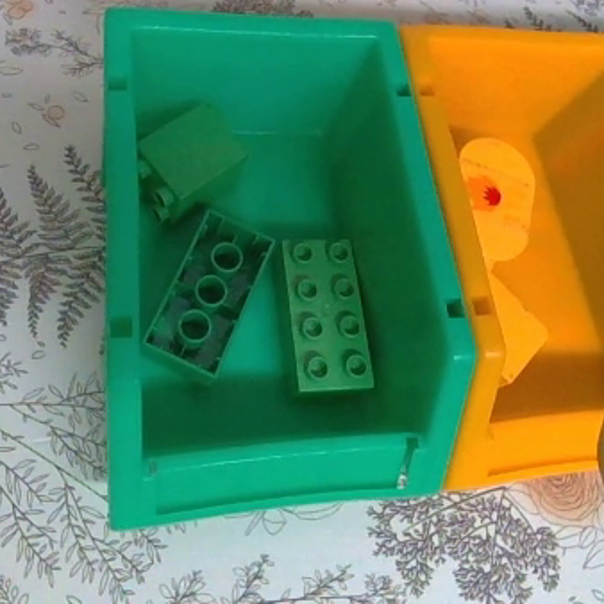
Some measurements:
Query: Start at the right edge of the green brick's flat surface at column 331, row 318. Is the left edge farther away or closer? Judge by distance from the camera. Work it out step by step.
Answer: Normal (right, down, forward): (0.22, -0.29, -0.93)
Result: closer
